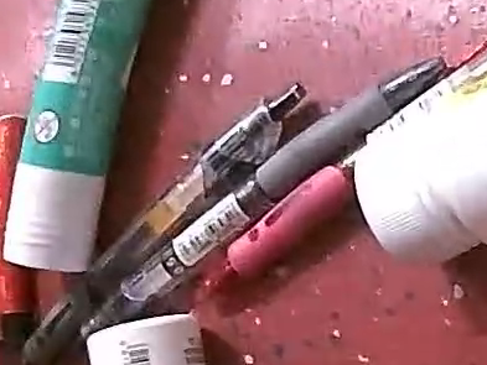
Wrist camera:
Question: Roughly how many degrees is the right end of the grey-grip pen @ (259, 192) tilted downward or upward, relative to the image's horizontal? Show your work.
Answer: Ends: right (442, 58); left (90, 341)
Result: Up by 39 deg.

